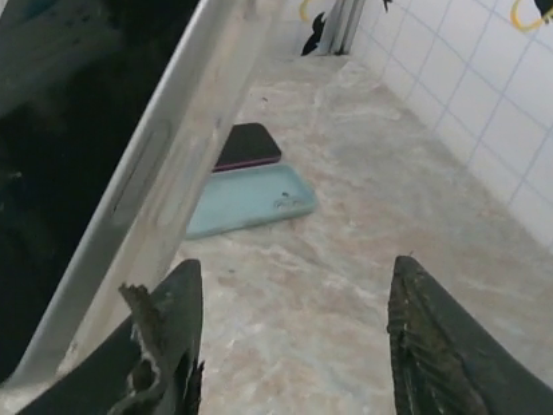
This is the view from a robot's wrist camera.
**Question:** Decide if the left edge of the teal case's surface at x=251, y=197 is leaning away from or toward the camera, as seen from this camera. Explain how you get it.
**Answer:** Normal (right, down, forward): (0.18, -0.71, -0.68)
Result: toward

